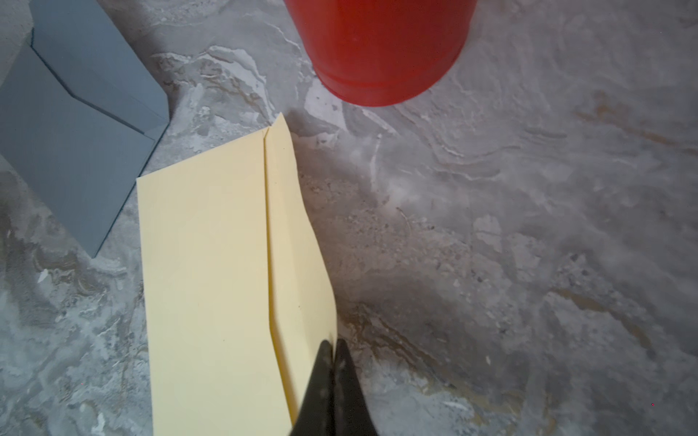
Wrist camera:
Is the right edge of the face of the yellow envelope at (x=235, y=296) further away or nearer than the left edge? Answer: nearer
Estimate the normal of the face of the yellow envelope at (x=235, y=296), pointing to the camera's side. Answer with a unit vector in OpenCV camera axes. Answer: [-0.24, -0.11, -0.97]
